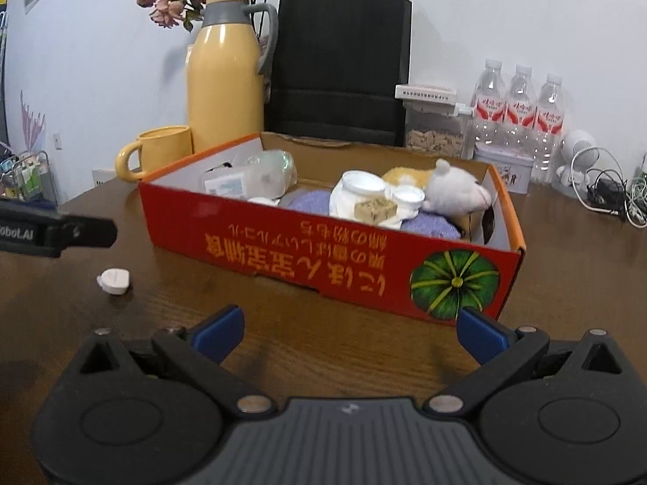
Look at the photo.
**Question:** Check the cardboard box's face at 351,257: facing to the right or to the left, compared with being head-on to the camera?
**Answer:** left

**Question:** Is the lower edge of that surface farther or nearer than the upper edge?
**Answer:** farther

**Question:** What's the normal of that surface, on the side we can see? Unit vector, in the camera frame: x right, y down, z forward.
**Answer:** (-0.37, 0.49, -0.79)

